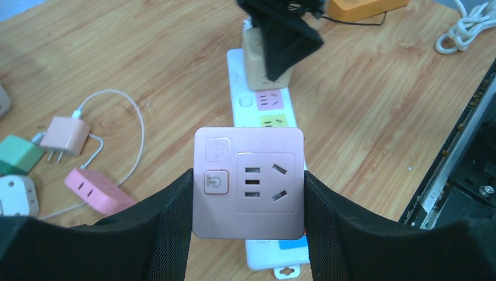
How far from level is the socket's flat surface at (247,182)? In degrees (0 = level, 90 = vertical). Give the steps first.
Normal (right, down, forward): (-0.01, -0.27, -0.96)
Up: (-0.02, -0.49, -0.87)
Result: 14 degrees
